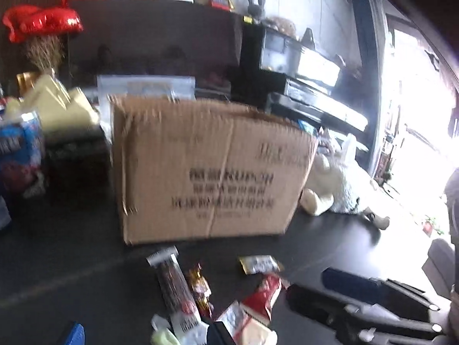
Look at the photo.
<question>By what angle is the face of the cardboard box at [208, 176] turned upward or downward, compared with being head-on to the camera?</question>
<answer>downward by 28 degrees</answer>
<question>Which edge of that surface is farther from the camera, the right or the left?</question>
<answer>the right edge</answer>
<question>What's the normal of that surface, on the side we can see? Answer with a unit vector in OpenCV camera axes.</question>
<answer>x=0.42, y=0.43, z=-0.80</answer>
